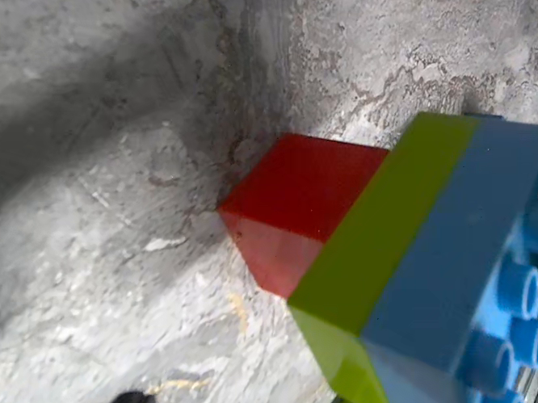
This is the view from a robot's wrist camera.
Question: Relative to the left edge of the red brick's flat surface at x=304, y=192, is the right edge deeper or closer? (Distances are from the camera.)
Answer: closer

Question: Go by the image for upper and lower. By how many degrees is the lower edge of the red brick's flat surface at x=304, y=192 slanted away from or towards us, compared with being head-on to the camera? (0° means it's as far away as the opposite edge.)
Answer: 47 deg towards

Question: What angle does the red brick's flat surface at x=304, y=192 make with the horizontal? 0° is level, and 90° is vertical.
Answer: 87 deg

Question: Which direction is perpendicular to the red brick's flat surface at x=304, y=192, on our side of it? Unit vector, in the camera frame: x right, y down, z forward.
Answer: (-0.36, -0.69, -0.63)

